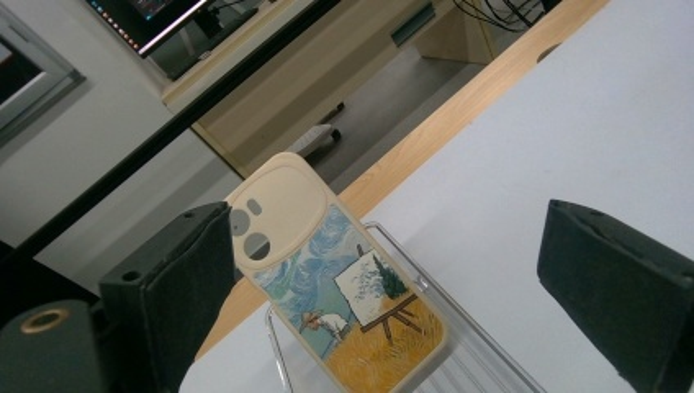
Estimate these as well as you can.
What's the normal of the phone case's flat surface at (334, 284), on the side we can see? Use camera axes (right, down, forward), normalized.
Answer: x=-0.06, y=-0.12, z=-0.99
